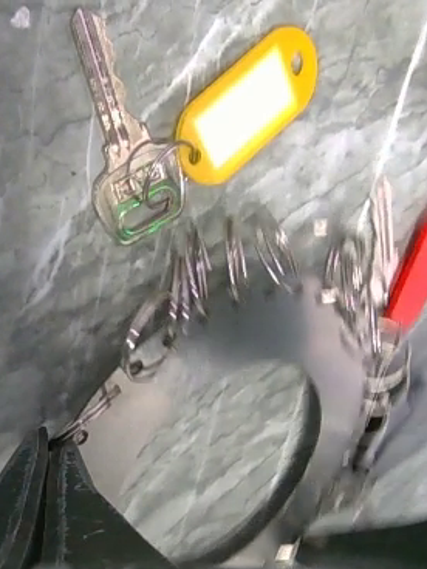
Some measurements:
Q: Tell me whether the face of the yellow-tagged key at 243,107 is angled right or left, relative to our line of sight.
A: right
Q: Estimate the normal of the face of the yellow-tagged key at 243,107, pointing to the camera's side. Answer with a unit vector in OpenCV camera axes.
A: [0.60, 0.24, -0.76]
